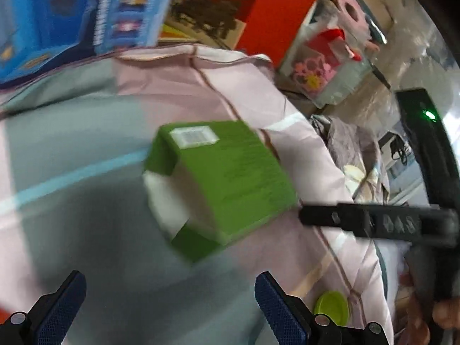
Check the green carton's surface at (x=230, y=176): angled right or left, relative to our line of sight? right
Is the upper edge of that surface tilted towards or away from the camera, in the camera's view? away
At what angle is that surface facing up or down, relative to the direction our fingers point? up by 42 degrees
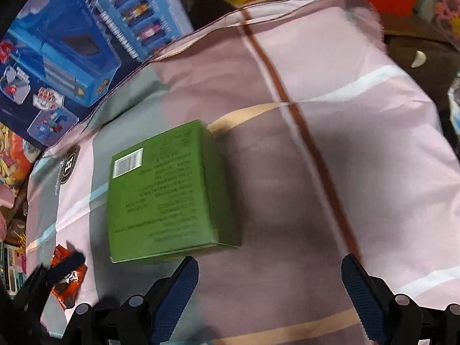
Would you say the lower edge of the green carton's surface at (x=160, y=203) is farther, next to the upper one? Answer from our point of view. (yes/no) no
